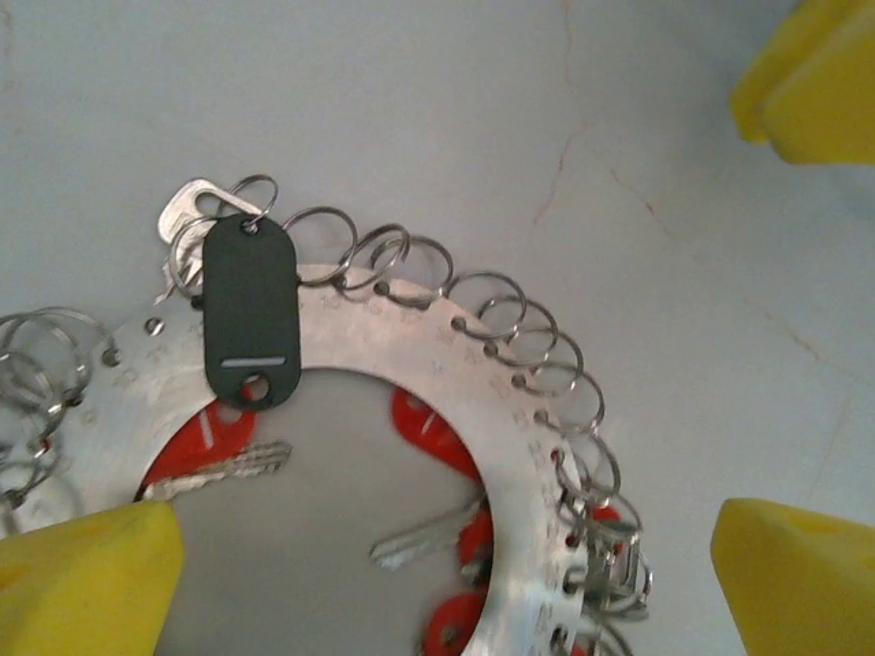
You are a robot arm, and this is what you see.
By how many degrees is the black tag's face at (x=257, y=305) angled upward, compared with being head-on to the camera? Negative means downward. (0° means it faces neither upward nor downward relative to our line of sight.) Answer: 12
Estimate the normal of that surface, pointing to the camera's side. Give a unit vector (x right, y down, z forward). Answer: (0.37, -0.17, -0.91)
